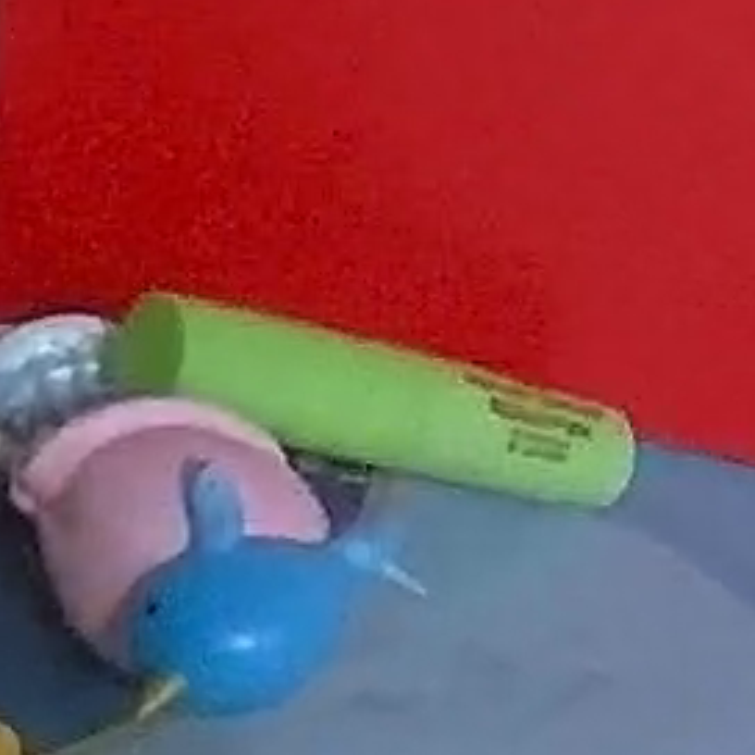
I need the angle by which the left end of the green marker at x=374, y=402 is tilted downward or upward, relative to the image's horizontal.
16° up
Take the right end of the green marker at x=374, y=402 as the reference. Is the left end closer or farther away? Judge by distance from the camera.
closer
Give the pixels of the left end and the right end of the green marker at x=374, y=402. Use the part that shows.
x=115, y=334 and x=630, y=480
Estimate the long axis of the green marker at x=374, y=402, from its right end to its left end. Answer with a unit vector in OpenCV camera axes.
[-0.76, -0.21, -0.62]
